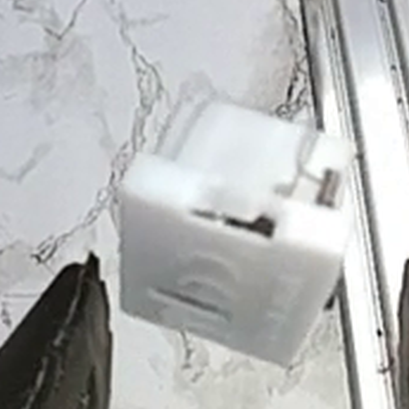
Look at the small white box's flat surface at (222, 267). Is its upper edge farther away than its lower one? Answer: No
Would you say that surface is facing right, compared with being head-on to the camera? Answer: No
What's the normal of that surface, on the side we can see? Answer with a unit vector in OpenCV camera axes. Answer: [-0.29, 0.74, -0.60]
